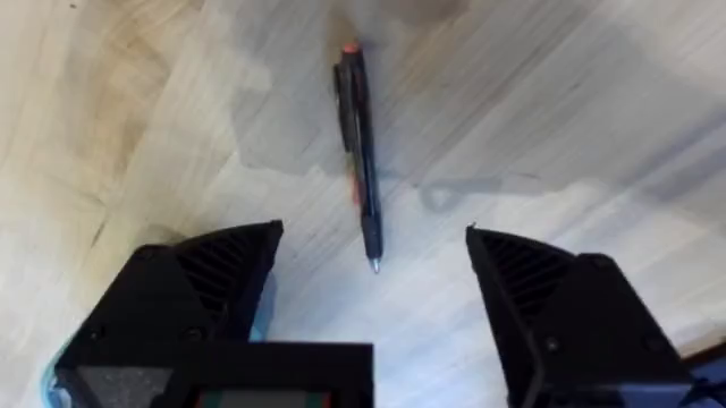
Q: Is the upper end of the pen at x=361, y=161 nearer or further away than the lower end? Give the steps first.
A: Ends: upper x=344, y=44; lower x=378, y=272
Axis, lower to upper (right, down, forward): x=-0.13, y=-0.80, z=-0.59
Result: nearer
